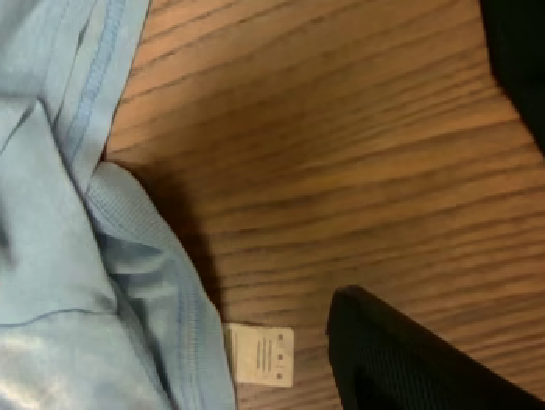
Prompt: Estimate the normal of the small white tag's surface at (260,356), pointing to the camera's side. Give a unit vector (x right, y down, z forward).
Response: x=0.08, y=0.28, z=-0.96

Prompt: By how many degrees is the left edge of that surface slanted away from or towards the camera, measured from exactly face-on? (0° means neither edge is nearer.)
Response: 3 deg towards

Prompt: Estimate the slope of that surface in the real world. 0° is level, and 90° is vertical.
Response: 0 deg

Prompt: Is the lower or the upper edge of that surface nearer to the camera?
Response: upper

